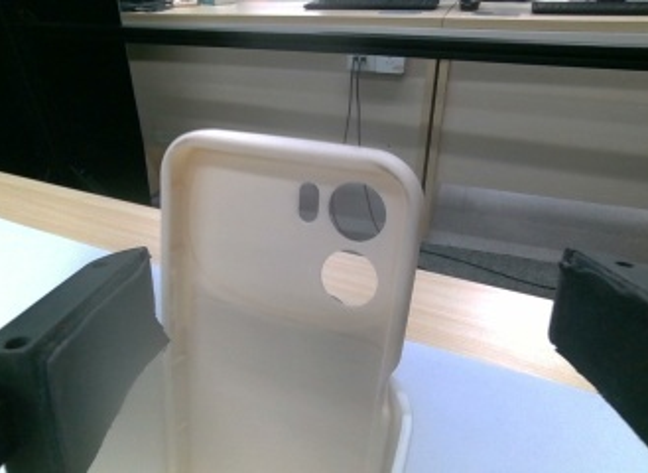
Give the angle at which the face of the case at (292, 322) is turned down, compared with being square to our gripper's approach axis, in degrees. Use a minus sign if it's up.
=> -1
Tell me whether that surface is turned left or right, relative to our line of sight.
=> left
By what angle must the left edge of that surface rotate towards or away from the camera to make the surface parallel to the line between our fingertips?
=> turn it towards the camera by 20 degrees
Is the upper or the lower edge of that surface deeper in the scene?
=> the lower edge
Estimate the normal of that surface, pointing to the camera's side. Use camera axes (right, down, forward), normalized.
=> [-0.31, 0.27, -0.91]
